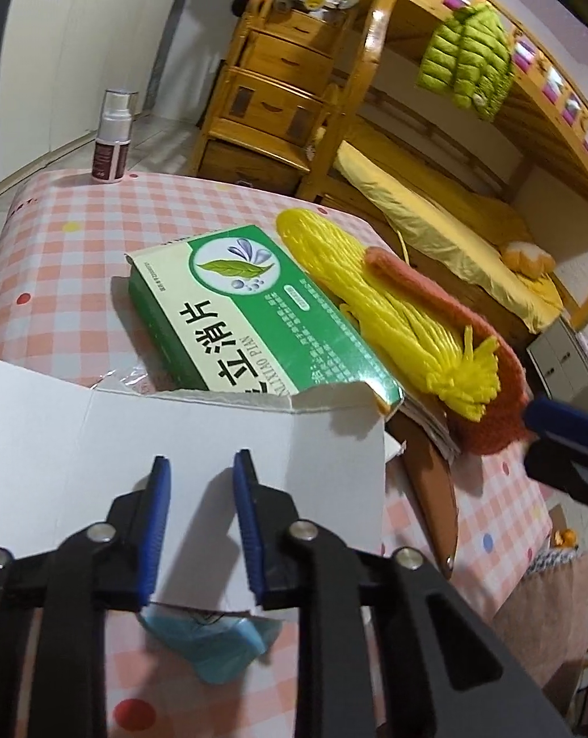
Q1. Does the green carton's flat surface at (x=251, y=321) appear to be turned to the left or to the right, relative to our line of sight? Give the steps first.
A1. Normal (right, down, forward): (0.25, -0.53, -0.81)
Result: Right

